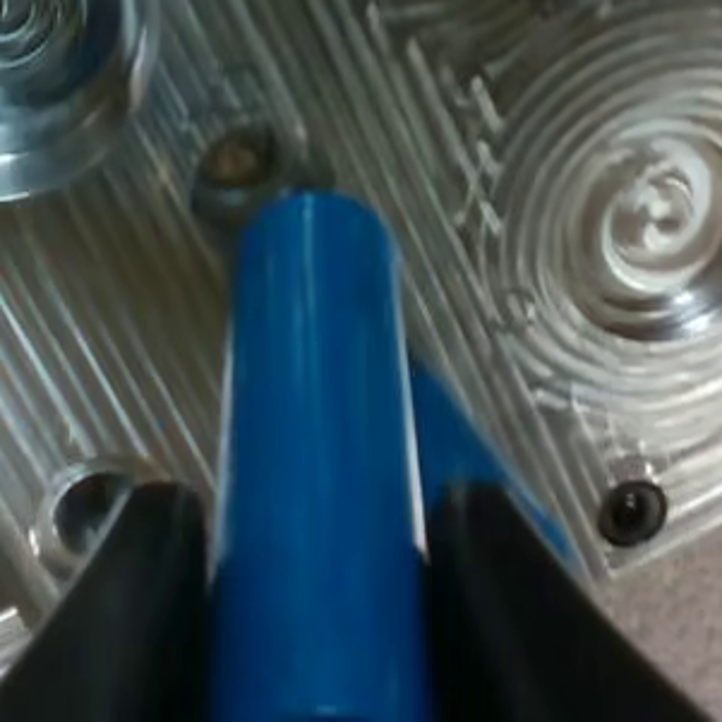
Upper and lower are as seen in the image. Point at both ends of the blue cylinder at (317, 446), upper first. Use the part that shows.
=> (304, 193) and (331, 721)
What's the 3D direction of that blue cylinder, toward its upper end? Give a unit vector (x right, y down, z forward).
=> x=-0.06, y=-0.64, z=0.77
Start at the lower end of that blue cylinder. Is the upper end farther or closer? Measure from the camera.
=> Farther
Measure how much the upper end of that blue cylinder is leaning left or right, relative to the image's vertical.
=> Left by 3°
